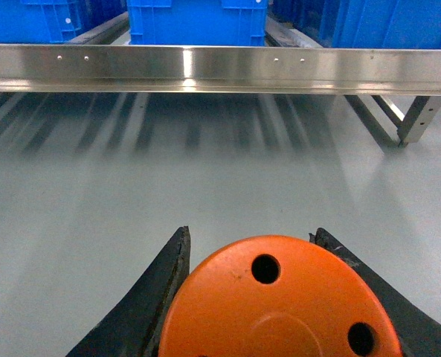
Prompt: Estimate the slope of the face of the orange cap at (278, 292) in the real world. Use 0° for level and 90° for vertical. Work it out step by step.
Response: Normal (right, down, forward): x=-0.03, y=-0.46, z=-0.89
Up: x=0.03, y=-0.73, z=-0.68
Result: 20°

